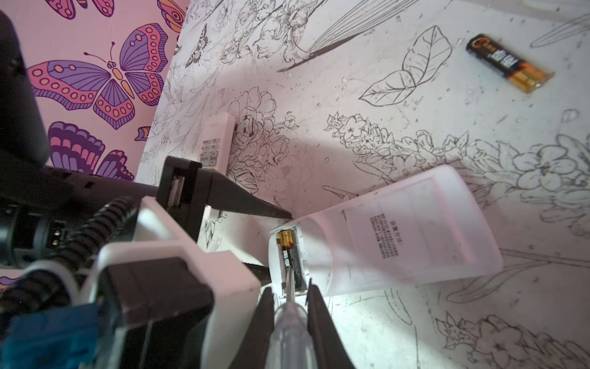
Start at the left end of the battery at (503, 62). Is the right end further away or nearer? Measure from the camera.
Nearer.

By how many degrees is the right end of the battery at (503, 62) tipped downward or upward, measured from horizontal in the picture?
Down by 36 degrees.

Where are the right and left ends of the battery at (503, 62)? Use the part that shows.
(539, 87) and (471, 38)

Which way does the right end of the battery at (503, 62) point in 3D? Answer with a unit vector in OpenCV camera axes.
x=0.37, y=0.82, z=-0.43

